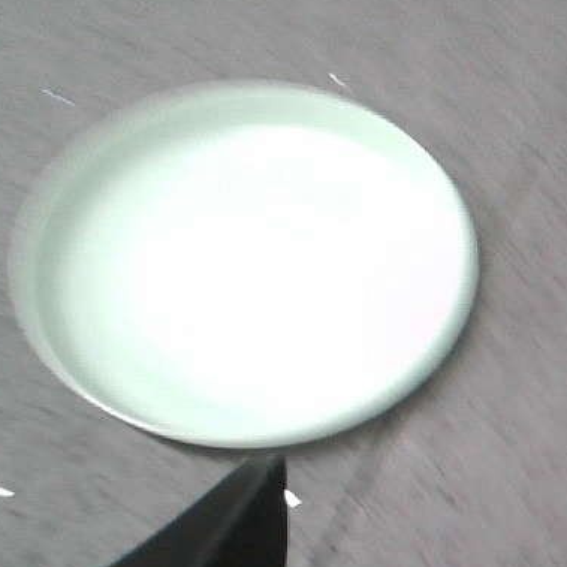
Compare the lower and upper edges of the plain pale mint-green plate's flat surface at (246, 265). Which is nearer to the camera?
the lower edge

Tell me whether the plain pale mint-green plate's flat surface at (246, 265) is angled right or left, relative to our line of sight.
left

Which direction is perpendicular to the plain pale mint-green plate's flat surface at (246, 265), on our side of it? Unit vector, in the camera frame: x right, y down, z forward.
[-0.12, -0.57, -0.81]

